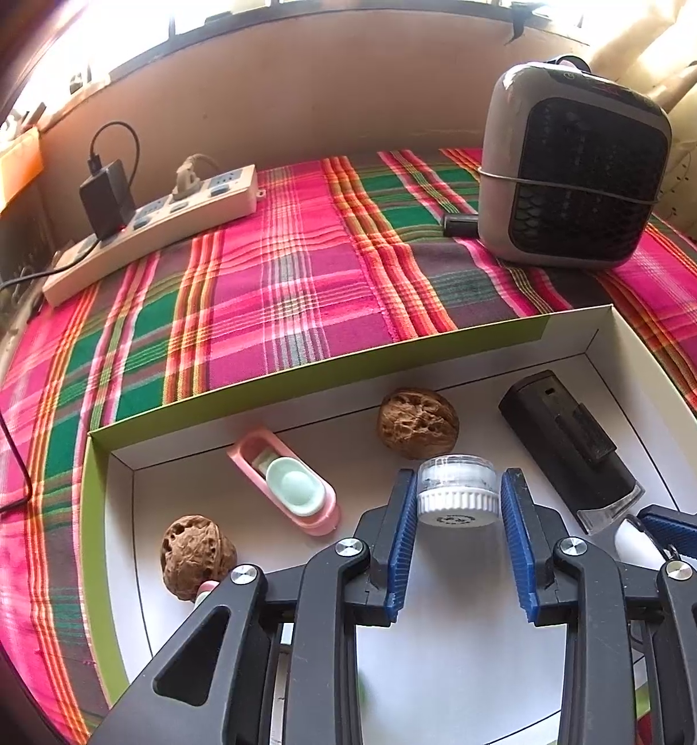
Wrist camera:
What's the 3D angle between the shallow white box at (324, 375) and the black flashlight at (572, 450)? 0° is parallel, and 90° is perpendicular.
81 degrees

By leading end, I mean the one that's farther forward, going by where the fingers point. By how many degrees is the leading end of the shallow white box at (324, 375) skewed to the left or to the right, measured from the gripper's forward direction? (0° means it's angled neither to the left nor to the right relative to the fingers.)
right by 70 degrees

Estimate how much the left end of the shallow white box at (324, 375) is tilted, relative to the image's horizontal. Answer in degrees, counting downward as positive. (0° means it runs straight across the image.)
14

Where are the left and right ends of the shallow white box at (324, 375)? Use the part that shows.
(92, 444) and (568, 321)

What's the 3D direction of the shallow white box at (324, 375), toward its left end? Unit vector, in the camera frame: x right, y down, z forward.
(-0.97, 0.23, -0.01)

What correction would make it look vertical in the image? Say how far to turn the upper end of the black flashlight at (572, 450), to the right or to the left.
turn it right by 36 degrees

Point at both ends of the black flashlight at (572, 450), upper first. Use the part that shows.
(520, 379) and (623, 522)

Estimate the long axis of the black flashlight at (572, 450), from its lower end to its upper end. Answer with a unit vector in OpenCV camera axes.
(-0.33, -0.72, 0.60)

